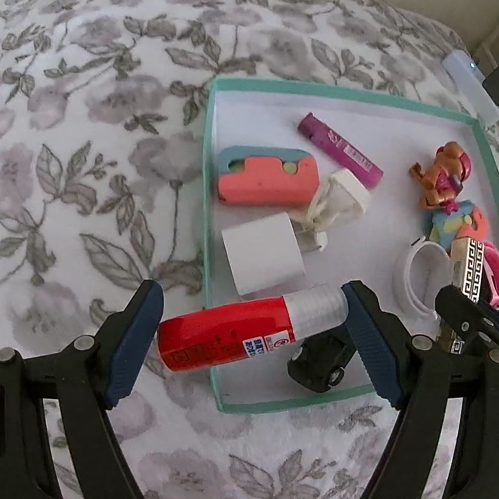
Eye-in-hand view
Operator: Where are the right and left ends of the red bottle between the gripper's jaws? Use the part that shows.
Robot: column 346, row 301 and column 157, row 347
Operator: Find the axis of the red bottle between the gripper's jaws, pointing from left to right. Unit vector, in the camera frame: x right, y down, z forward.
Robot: x=0.97, y=-0.23, z=0.11
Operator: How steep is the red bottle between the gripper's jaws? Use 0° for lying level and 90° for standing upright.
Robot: 2 degrees
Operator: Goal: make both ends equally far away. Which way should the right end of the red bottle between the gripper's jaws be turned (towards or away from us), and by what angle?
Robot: turn it towards us by 3 degrees
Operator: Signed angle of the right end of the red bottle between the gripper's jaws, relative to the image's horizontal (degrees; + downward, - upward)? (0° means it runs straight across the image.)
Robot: -14
